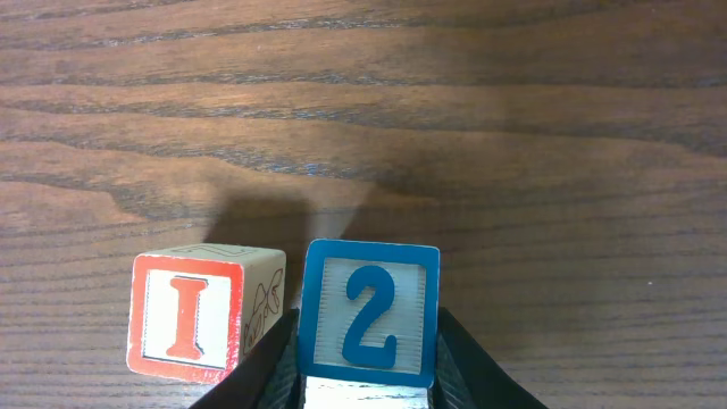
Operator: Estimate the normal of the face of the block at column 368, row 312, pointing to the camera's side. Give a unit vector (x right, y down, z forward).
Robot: (-0.06, -0.10, -0.99)
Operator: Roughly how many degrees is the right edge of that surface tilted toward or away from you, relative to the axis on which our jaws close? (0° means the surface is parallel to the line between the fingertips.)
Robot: 4° toward me
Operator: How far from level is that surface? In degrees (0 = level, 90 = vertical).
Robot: 6°
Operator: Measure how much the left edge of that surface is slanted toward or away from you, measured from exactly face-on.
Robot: 3° away from me
